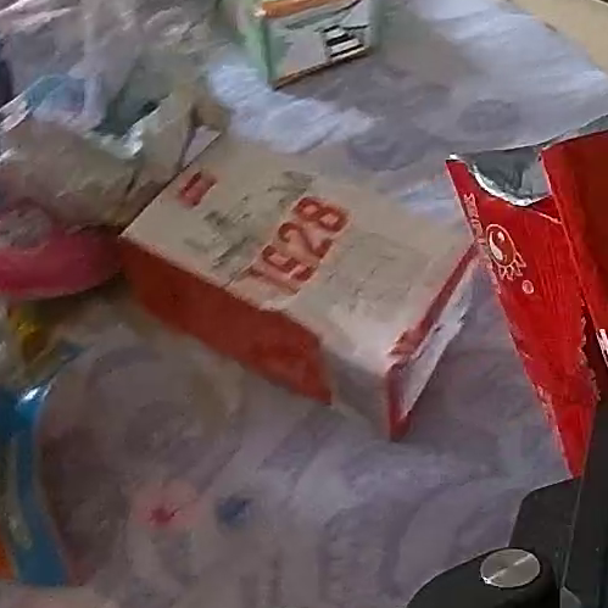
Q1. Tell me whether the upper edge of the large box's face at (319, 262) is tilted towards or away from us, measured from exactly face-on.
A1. Away.

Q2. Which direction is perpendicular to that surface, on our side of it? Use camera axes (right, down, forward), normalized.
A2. x=-0.10, y=-0.58, z=-0.81

